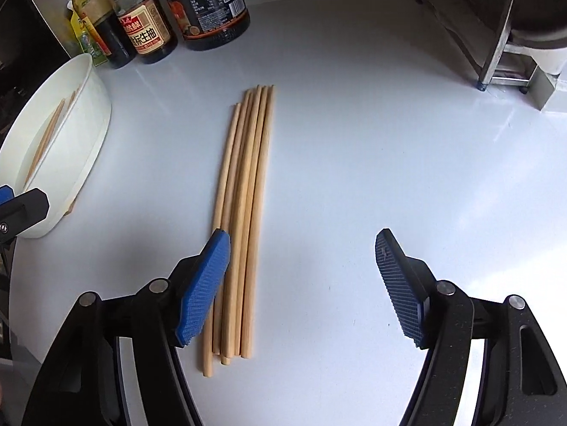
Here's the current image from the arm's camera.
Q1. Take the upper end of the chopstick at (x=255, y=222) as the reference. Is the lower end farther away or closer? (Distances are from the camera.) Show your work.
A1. Ends: lower (x=246, y=358); upper (x=273, y=86)
Axis, upper to lower (right, down, forward): [-0.06, 0.94, -0.34]
Result: closer

